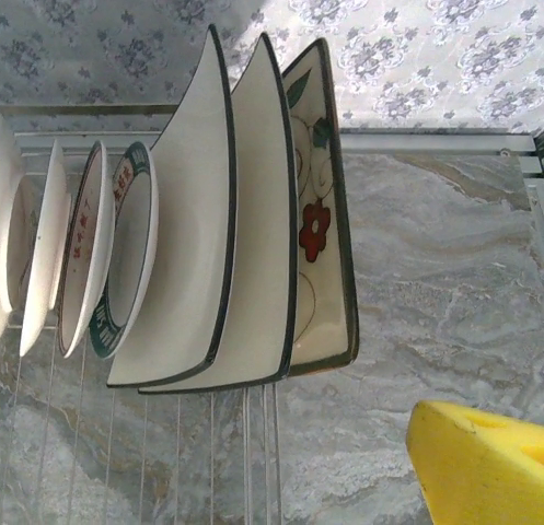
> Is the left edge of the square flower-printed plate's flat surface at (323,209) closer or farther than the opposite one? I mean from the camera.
farther
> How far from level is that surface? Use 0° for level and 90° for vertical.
77 degrees
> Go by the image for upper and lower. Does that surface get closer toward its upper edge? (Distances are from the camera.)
no
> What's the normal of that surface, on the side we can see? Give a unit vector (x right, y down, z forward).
[-0.94, -0.09, -0.34]
